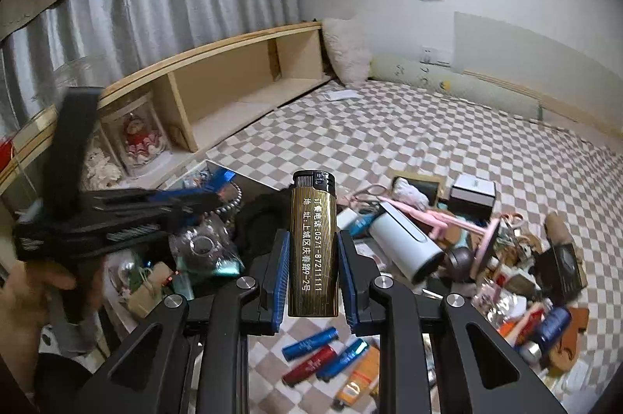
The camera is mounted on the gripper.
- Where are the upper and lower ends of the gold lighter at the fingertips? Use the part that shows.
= (x=314, y=170) and (x=312, y=317)
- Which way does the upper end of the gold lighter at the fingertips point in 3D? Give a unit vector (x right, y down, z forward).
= x=0.01, y=-0.94, z=0.35
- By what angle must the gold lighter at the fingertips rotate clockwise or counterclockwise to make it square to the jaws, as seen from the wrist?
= turn it counterclockwise by 1 degree
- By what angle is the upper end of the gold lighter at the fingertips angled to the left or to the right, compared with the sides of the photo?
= to the right by 1 degree
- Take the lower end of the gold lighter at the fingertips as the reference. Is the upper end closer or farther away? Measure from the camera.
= farther away
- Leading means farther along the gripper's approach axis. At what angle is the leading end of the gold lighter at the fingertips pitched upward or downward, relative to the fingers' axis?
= upward by 47 degrees
